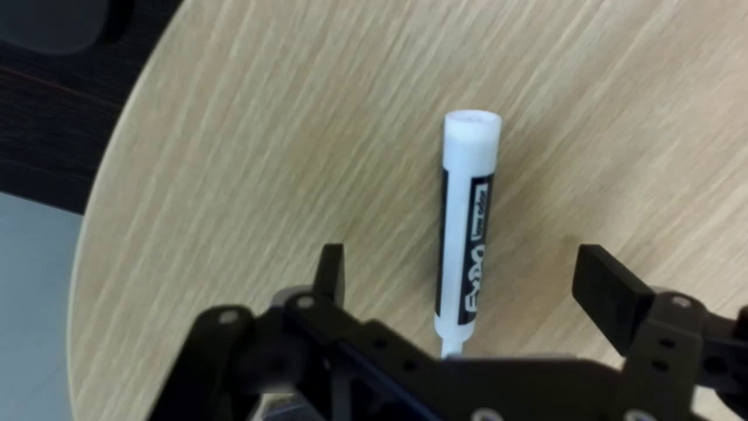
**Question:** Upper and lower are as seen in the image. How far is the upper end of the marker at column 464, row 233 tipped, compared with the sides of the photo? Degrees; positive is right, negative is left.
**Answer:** 5

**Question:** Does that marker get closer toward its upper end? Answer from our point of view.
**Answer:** yes

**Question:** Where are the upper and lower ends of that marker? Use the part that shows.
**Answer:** column 475, row 110 and column 452, row 358

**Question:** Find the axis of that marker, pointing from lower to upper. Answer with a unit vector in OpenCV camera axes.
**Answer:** x=-0.01, y=-0.90, z=-0.43

